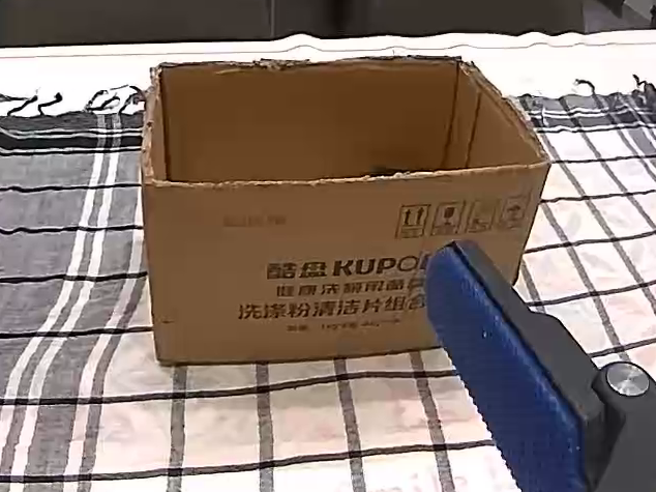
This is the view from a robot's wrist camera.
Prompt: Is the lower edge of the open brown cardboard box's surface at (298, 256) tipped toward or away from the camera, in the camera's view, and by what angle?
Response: 43° away

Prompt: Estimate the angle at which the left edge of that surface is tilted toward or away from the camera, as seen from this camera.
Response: 9° toward

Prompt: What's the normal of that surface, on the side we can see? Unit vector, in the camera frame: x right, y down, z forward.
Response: x=0.15, y=0.67, z=-0.73

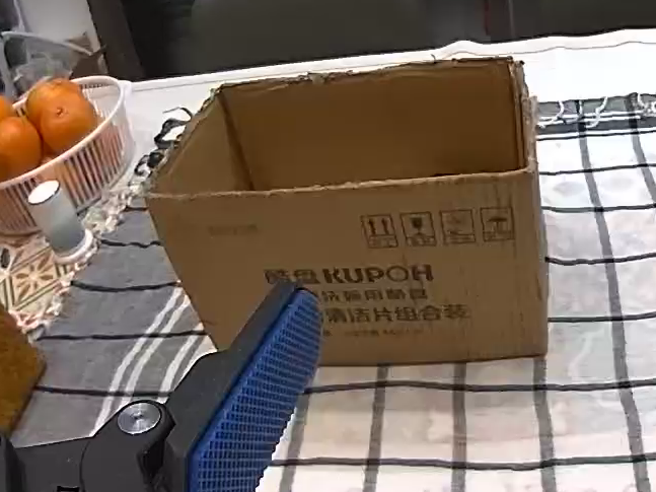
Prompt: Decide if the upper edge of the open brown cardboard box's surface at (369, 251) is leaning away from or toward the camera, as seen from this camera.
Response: Toward

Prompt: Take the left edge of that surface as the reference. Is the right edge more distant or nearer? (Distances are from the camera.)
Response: Nearer

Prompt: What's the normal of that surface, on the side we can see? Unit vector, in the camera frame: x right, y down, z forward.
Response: x=-0.20, y=0.67, z=-0.72

